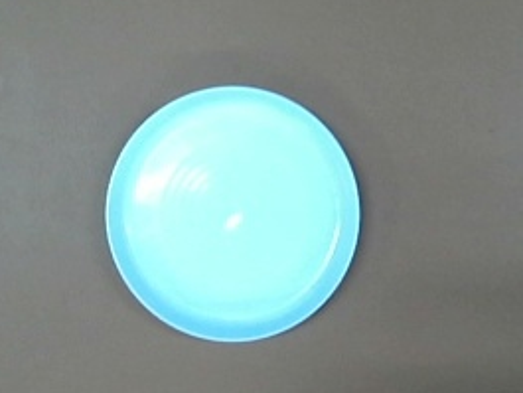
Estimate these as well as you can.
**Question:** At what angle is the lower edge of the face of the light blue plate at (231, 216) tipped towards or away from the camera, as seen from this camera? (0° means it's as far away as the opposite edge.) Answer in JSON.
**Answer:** {"direction": "away", "degrees": 1}

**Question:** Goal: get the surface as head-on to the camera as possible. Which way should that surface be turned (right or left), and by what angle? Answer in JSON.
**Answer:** {"turn": "right", "degrees": 3}

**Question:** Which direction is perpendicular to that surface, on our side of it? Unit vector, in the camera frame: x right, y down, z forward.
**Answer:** x=-0.02, y=0.00, z=-1.00

